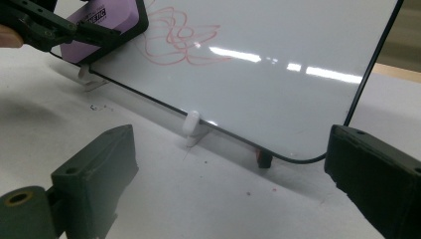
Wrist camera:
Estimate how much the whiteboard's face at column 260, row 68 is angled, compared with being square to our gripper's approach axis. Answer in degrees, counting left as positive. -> 26
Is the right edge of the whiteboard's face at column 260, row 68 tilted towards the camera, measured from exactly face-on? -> yep
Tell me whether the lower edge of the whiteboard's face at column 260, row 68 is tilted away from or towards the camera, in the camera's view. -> towards
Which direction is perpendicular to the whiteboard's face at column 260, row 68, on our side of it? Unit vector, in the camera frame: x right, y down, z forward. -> (-0.41, -0.08, -0.91)
